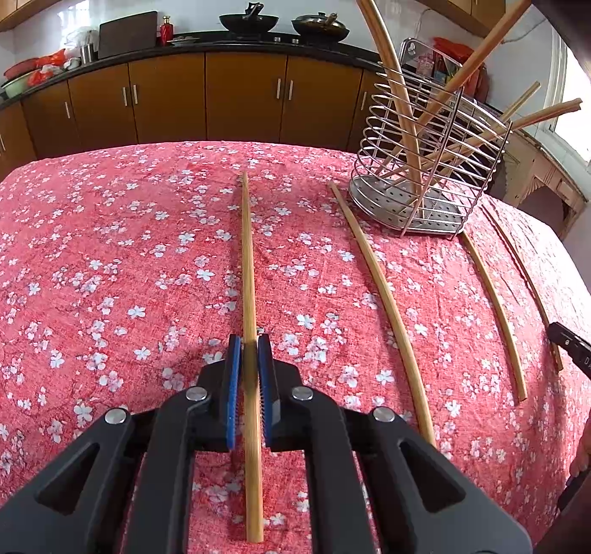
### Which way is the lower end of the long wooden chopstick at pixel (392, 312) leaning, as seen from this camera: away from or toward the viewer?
Toward

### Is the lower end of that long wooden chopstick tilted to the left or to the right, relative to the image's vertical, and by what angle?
Right by 20°

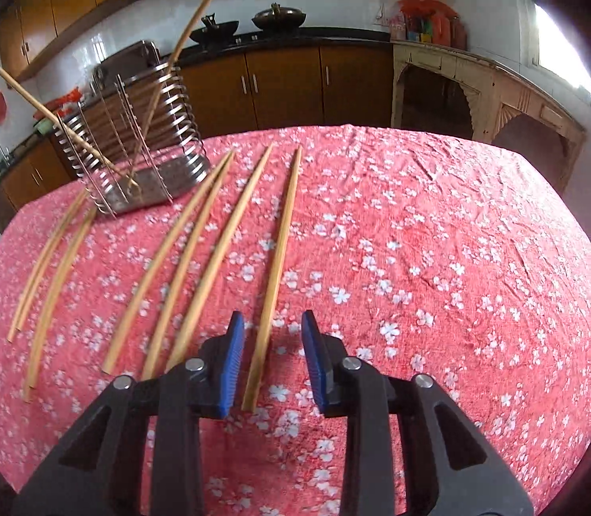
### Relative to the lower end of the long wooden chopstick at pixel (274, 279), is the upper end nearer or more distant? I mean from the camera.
More distant

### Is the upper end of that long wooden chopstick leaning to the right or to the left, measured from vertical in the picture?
Right

